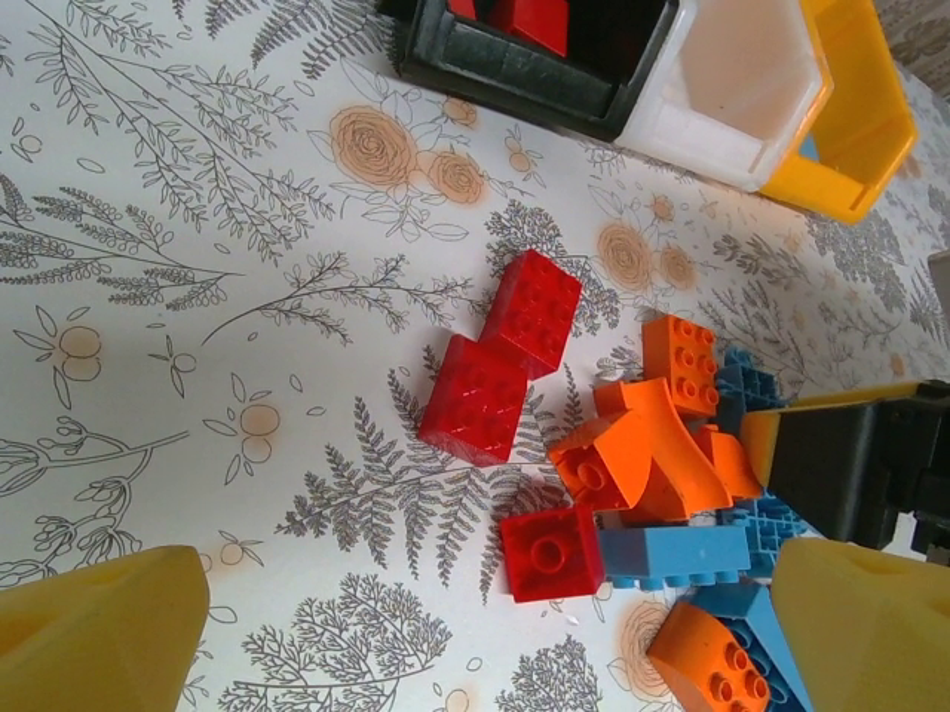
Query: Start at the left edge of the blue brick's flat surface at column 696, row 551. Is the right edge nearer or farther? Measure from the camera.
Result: Farther
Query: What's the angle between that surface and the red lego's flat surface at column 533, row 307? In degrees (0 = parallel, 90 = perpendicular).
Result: 3°
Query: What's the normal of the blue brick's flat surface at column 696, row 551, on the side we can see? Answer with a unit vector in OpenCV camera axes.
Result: [0.49, -0.24, -0.84]
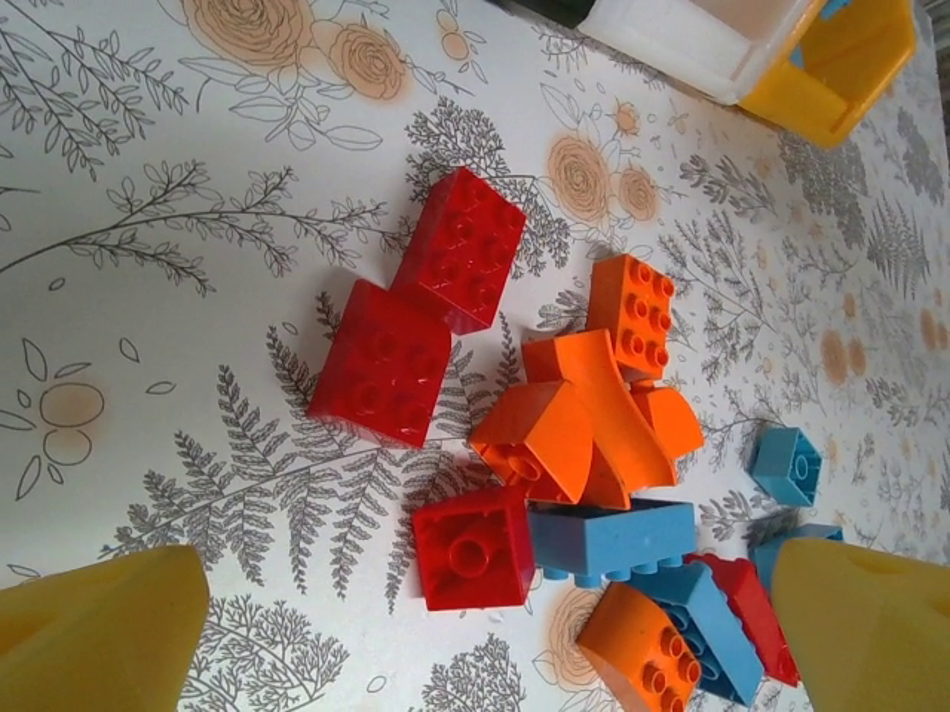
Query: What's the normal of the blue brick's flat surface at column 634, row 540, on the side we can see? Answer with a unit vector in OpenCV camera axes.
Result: [0.58, -0.11, -0.81]
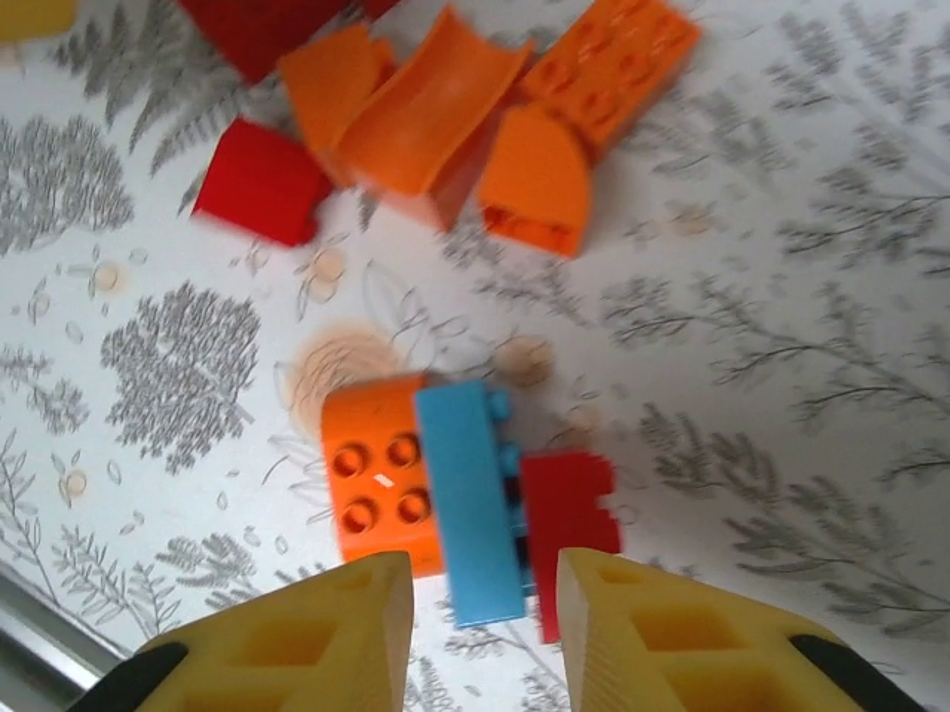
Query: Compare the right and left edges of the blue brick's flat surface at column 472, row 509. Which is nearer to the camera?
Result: The right edge
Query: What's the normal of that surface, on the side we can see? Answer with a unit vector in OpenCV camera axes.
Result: [-0.15, -0.08, -0.99]
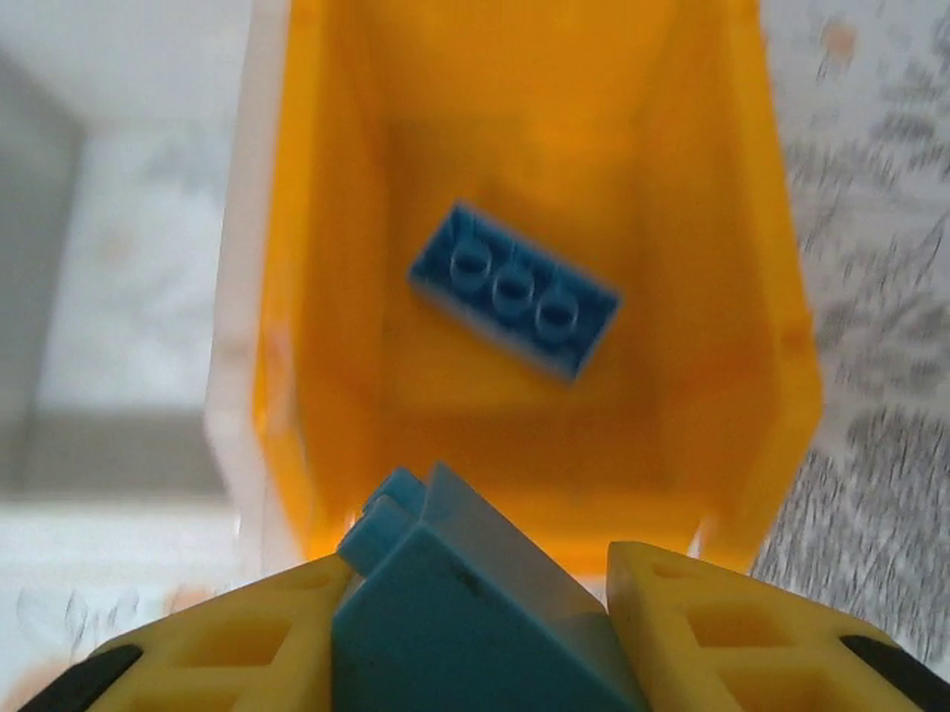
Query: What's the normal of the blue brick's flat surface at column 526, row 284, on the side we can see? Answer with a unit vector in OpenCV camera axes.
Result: [-0.06, -0.17, -0.98]
